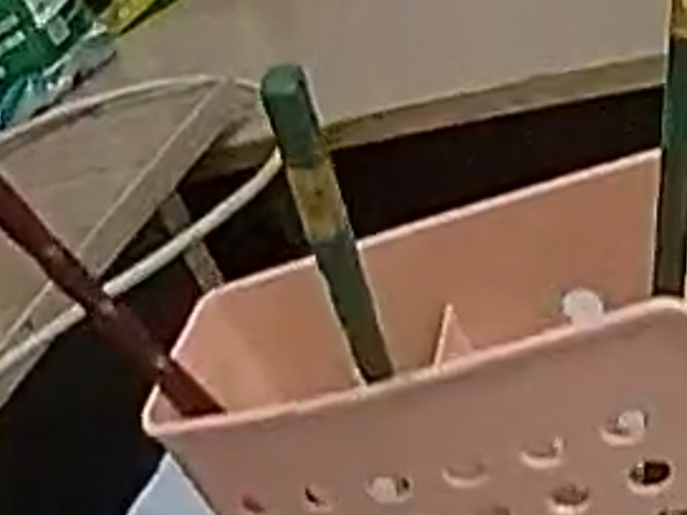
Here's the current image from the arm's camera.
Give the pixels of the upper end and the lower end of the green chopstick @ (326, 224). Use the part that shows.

(277, 65) and (380, 382)

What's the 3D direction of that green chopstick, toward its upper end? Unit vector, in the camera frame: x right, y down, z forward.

x=-0.20, y=-0.61, z=-0.77

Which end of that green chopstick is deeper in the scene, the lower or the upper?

lower

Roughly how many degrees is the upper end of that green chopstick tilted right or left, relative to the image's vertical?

18° left

